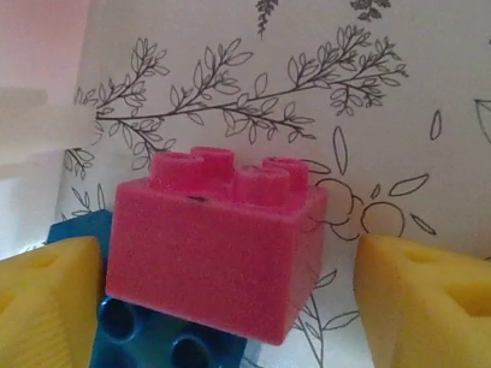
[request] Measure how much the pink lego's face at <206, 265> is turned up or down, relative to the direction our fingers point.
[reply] Up by 27°
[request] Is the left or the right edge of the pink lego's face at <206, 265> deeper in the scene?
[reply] Left
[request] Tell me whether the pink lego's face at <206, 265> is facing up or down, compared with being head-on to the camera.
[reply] Down
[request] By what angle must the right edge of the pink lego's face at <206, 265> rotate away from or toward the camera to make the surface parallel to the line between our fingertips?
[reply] Turn it away from the camera by 18°
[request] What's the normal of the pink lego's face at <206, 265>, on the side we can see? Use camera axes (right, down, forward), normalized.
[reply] x=-0.27, y=0.18, z=-0.95
